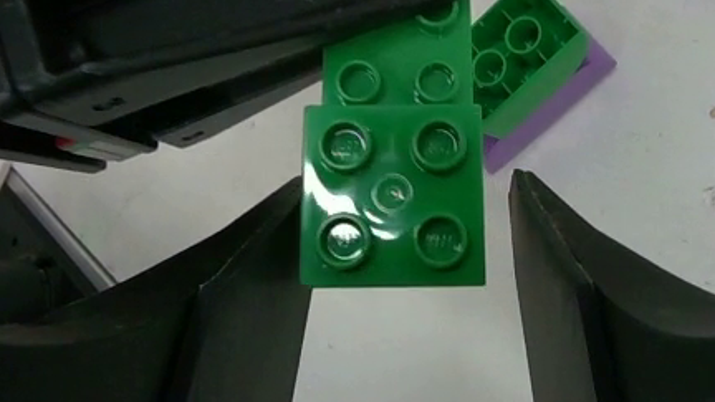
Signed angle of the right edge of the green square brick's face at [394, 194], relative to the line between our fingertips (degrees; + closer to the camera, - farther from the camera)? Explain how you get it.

Normal (right, down, forward): [-0.13, -0.05, -0.99]
Line between the fingertips: [0.99, 0.00, -0.13]
Result: 0

